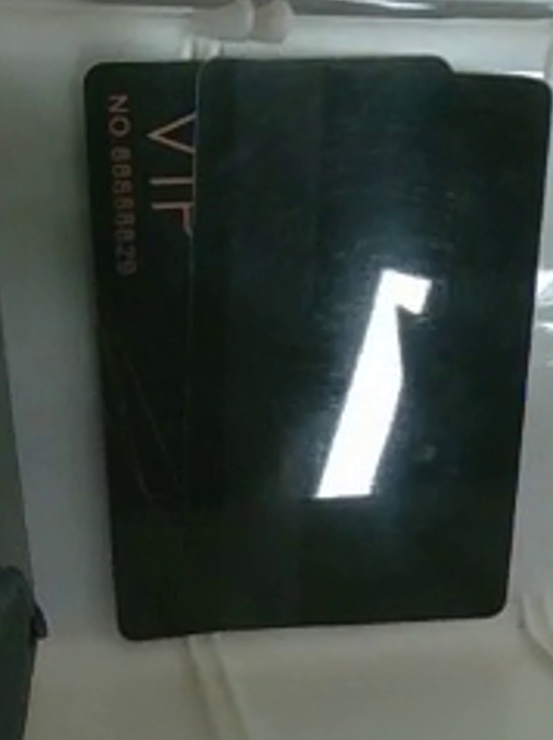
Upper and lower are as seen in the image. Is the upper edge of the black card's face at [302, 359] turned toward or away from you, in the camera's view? Toward
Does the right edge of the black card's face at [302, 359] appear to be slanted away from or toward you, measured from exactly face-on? Away
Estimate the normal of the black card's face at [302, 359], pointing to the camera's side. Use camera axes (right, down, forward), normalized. (0.21, 0.20, -0.96)
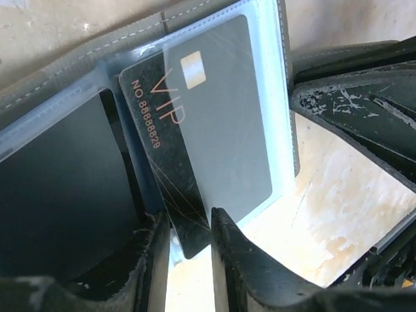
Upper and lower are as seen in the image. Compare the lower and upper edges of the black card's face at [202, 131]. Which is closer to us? Upper
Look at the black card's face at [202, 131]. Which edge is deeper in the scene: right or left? Right
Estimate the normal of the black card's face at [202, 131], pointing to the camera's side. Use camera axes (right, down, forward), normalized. (0.65, 0.28, -0.71)
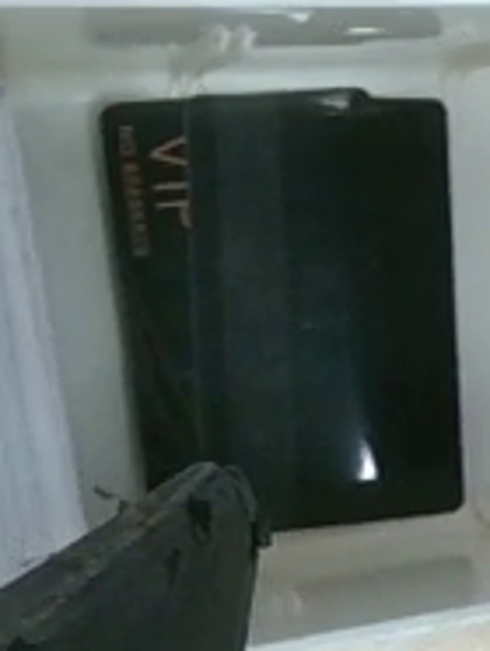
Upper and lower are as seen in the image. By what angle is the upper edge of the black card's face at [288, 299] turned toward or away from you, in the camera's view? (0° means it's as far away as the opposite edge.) 0°
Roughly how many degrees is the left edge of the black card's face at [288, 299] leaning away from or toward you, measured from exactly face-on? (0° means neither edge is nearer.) Toward by 14°
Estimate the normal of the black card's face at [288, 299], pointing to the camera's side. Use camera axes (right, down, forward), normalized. (0.22, 0.01, -0.98)
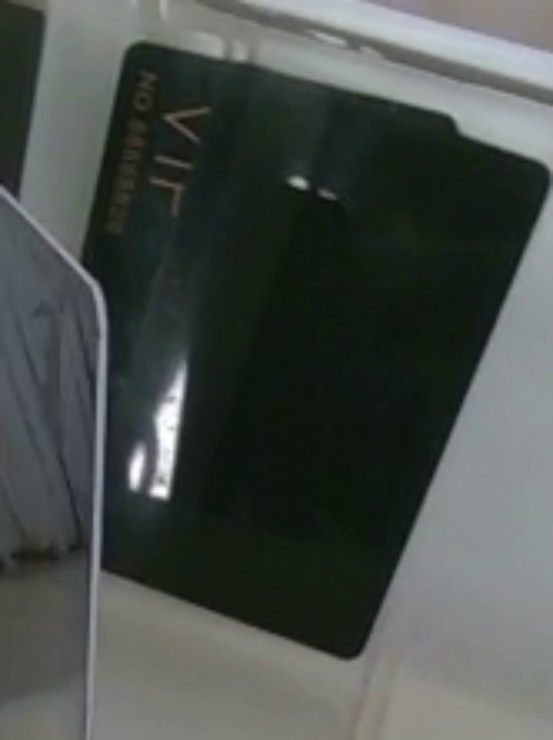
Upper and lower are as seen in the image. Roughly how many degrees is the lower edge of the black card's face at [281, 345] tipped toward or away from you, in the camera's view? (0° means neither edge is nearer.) Away by 6°
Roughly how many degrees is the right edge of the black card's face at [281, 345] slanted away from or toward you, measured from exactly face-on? Toward by 7°
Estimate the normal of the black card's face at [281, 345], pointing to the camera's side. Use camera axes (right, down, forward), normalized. (-0.12, 0.12, -0.99)
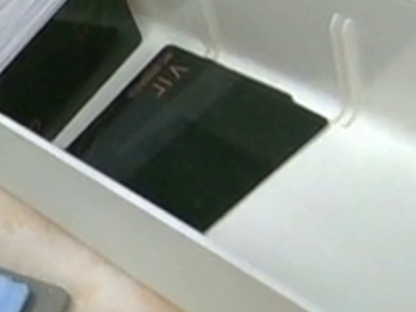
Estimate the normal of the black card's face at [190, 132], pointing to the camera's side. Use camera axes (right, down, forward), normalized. (-0.09, -0.51, -0.86)
